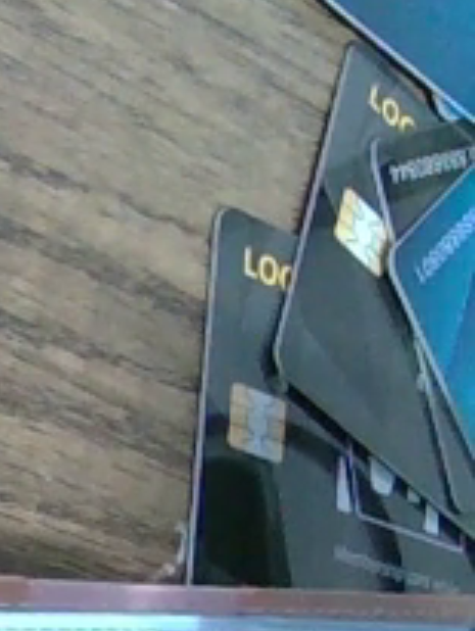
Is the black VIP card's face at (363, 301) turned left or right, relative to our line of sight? Right.
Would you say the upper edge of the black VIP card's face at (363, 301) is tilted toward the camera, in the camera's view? Nope.
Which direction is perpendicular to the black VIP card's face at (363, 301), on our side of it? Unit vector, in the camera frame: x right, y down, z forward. (0.81, -0.22, -0.55)
